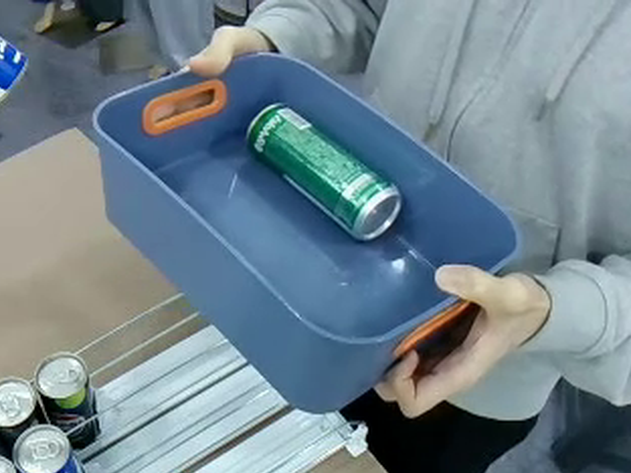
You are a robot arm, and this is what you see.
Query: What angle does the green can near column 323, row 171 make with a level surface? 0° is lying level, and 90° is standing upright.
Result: 0 deg
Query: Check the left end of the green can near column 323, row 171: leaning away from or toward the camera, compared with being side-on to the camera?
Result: Away
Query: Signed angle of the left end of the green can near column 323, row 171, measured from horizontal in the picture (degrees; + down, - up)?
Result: -38
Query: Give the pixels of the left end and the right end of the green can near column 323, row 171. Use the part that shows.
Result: column 253, row 119 and column 391, row 225
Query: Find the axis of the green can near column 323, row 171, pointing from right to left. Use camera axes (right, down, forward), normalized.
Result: (-0.68, -0.58, 0.45)
